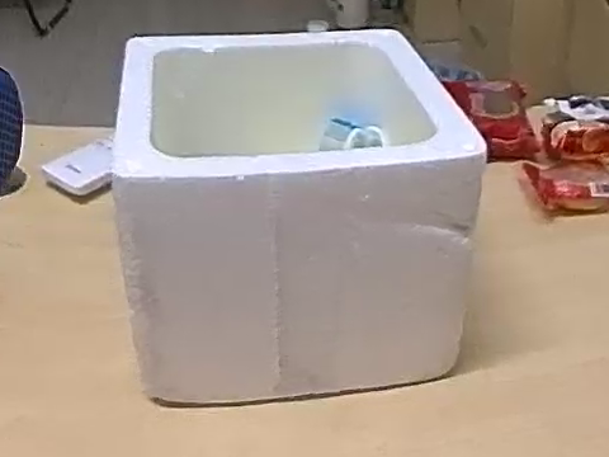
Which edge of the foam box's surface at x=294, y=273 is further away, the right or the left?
the right edge

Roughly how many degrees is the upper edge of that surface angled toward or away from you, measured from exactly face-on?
39 deg toward me

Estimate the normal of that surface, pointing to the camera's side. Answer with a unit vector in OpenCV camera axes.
(0.16, 0.58, -0.80)

